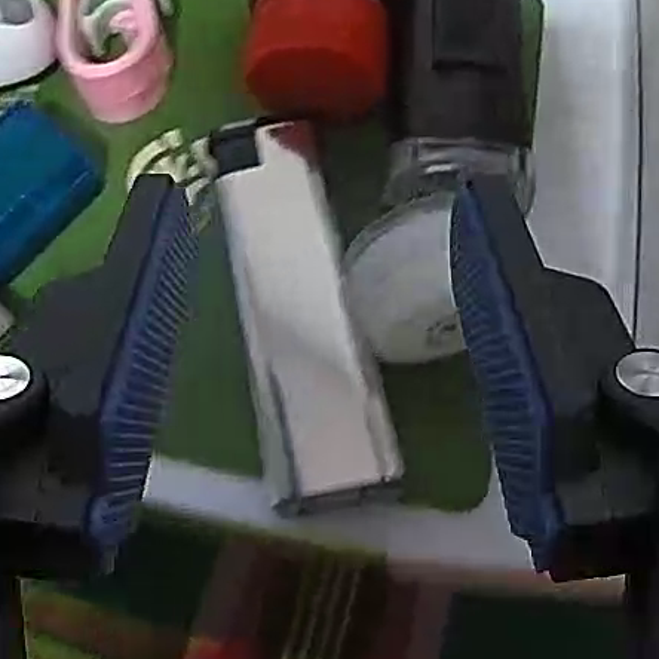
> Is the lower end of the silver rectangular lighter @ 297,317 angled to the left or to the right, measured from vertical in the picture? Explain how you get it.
Ends: lower 342,503; upper 255,129
Result: To the right
